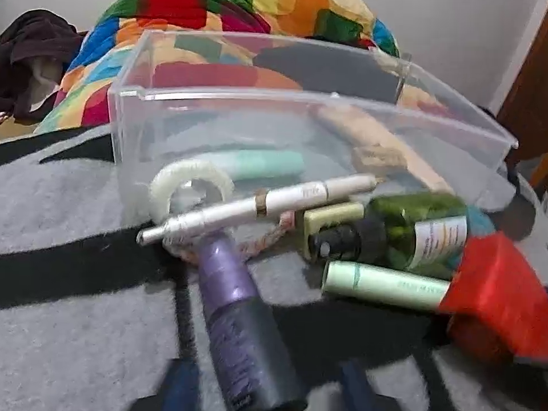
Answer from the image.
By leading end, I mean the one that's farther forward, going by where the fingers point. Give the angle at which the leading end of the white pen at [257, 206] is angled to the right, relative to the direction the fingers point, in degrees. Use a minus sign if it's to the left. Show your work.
Ends: right [378, 179]; left [136, 240]
Axis, left to right (right, down, forward): (0.85, -0.22, 0.48)
Fingers: (-0.03, -0.06, 1.00)
Result: 62

